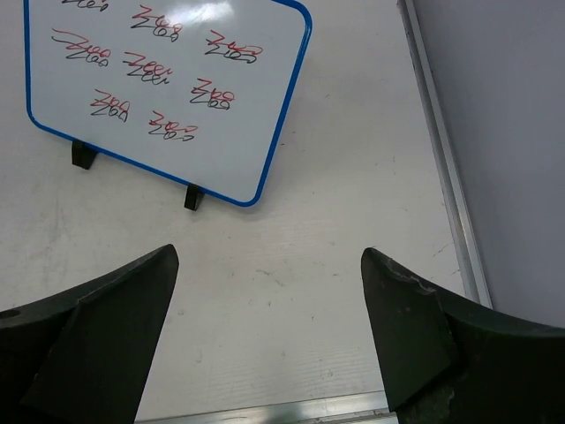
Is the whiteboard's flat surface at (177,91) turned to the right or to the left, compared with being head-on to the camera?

To the left

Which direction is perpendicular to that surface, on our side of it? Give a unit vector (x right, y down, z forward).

(-0.21, 0.37, -0.91)

